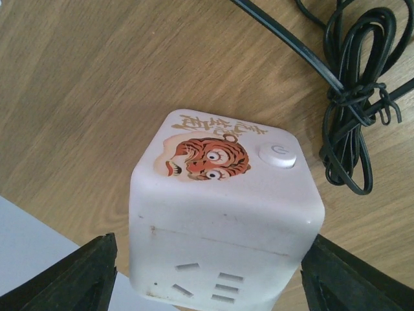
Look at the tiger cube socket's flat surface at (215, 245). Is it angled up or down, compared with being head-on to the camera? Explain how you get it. Normal (right, down, forward): [-0.09, 0.49, -0.87]
Result: down
